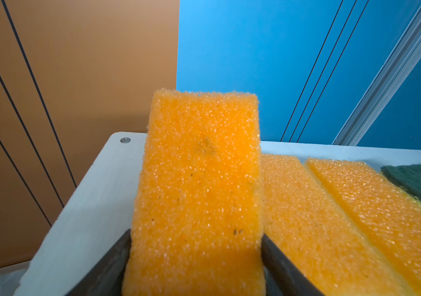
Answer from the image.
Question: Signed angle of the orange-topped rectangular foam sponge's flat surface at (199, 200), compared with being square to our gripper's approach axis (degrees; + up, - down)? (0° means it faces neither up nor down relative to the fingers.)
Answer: 44

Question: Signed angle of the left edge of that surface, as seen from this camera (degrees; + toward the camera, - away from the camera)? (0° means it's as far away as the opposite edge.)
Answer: 4

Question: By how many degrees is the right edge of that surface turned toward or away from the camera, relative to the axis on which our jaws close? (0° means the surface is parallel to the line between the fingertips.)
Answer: 2° away.

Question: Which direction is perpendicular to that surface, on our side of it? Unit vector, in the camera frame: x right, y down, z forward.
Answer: x=0.14, y=-0.29, z=-0.95

